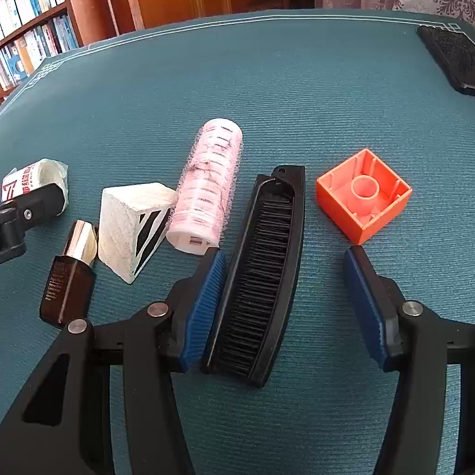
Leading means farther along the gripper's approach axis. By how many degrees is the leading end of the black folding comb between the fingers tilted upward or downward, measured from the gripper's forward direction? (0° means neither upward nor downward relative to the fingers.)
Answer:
37 deg up
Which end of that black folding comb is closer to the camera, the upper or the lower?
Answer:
Lower
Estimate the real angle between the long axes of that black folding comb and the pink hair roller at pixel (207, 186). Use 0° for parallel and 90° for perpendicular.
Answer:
7 deg
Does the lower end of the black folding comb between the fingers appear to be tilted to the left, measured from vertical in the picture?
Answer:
Yes
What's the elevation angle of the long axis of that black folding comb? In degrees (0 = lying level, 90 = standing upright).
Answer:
2 deg
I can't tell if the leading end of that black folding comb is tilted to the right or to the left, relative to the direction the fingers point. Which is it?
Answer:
Right
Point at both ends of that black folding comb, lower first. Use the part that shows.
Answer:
(236, 383) and (285, 162)
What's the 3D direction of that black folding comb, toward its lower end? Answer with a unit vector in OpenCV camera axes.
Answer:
[-0.25, 0.88, -0.40]
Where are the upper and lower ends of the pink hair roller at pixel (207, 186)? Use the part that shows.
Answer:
(224, 118) and (192, 255)
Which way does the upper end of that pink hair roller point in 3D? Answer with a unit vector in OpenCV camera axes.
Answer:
[0.13, -0.91, 0.39]
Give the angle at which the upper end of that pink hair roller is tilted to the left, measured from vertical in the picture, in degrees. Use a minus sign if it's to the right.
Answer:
-13
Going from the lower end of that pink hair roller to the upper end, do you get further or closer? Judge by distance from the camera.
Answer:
Further
